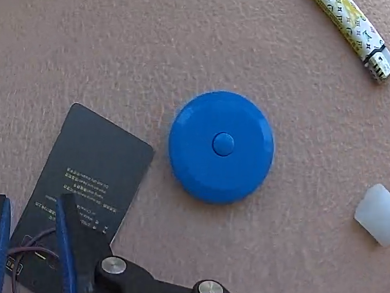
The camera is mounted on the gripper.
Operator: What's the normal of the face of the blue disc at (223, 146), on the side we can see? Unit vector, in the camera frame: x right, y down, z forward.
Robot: [0.04, -0.19, -0.98]
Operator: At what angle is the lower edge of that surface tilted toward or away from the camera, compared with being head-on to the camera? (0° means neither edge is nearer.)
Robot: 11 deg toward
